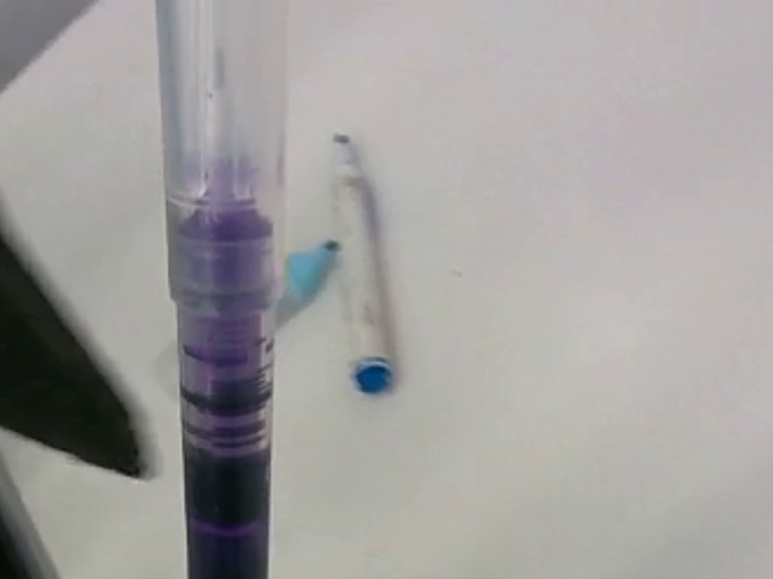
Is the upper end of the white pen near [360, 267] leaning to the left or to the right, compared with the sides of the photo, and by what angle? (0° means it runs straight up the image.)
7° to the left

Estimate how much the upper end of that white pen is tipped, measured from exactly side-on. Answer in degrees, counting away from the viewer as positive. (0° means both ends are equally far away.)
41

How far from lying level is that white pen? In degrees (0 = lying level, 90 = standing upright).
1°

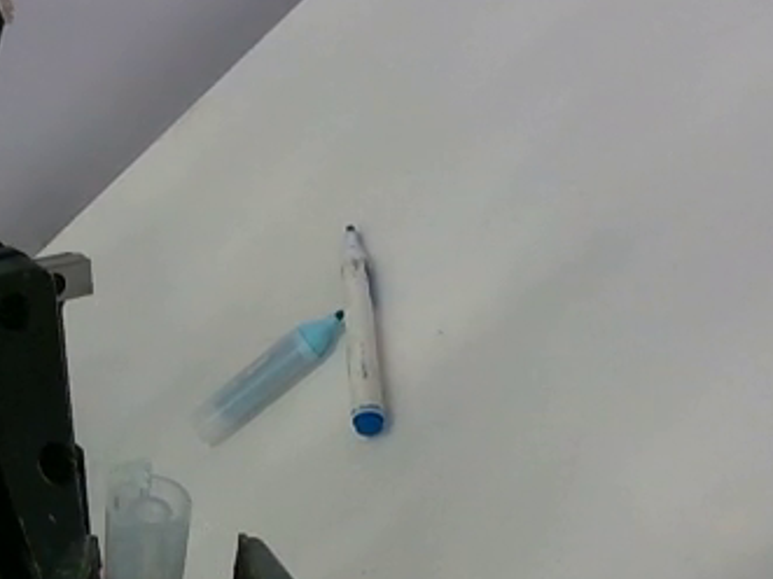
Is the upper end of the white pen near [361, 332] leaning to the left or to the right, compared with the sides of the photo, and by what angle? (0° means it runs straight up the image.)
4° to the left

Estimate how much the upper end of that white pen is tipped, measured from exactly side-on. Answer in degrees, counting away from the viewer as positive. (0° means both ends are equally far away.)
41

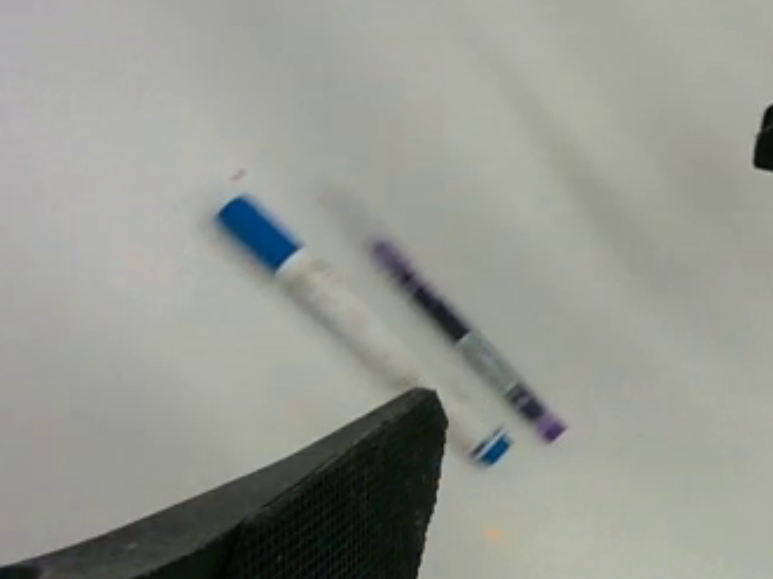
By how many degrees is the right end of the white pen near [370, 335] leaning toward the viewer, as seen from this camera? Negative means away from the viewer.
6

